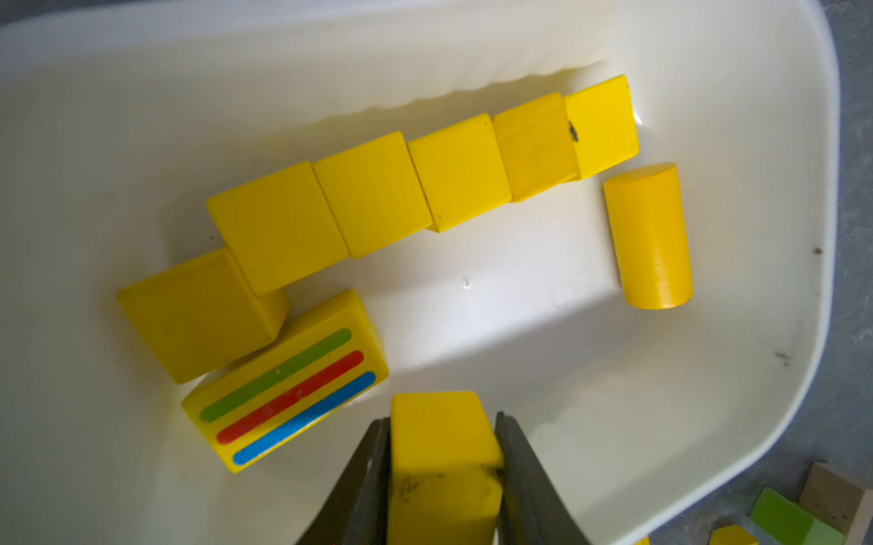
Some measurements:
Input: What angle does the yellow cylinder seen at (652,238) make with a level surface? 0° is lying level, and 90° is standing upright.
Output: 1 degree.
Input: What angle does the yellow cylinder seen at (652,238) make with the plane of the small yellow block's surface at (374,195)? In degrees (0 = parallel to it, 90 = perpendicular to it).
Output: 0 degrees.
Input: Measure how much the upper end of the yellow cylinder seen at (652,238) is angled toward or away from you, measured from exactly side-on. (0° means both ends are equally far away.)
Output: 18 degrees toward me.
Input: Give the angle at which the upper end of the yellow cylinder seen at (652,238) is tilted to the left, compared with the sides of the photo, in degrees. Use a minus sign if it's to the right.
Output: 7
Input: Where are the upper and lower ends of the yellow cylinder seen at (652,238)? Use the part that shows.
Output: (642,167) and (661,309)
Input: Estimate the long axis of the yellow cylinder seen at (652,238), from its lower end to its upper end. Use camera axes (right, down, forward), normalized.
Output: x=-0.30, y=-0.92, z=-0.25
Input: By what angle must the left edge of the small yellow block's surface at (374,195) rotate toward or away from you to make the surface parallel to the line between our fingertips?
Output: Turn it 15 degrees away from me.
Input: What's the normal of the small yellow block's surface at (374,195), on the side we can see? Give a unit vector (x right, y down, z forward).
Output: x=0.25, y=0.18, z=-0.95
